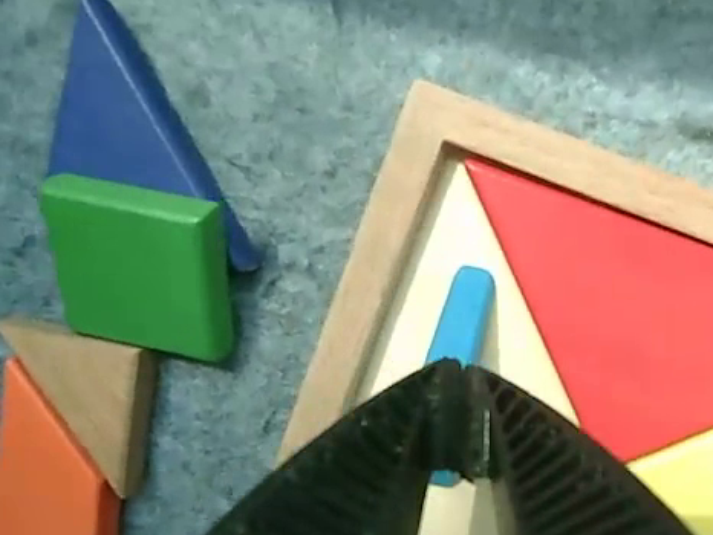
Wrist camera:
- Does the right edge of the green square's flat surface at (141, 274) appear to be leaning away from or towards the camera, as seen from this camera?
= towards the camera
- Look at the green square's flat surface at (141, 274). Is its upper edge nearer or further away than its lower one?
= nearer
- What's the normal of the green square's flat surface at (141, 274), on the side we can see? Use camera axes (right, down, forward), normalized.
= [-0.36, 0.46, -0.81]
